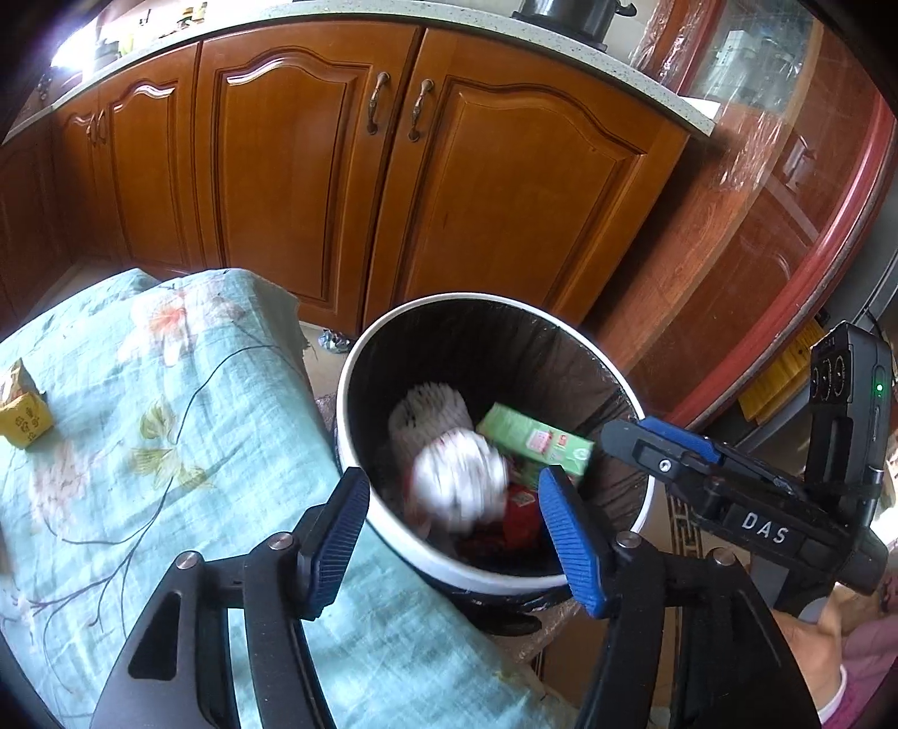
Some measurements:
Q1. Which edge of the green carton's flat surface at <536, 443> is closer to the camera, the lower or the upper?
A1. the lower edge

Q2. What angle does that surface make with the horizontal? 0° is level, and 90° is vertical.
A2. 23 deg

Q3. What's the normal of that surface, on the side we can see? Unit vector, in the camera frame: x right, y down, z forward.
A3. (-0.11, -0.52, -0.85)

